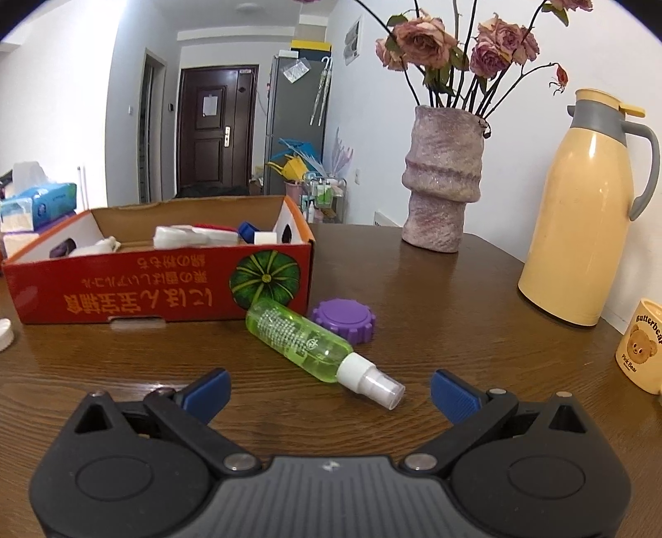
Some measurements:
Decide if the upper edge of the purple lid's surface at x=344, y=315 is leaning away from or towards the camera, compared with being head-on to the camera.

away from the camera

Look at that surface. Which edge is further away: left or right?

the right edge

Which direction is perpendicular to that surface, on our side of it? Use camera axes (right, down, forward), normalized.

(0.10, -0.91, -0.40)

